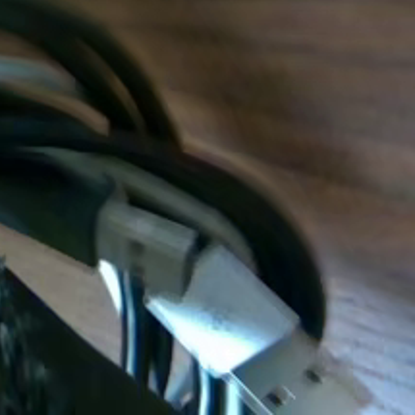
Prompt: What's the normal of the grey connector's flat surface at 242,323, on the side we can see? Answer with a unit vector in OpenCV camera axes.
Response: x=0.21, y=-0.08, z=-0.98

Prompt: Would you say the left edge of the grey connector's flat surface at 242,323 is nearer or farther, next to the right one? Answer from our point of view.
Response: Nearer

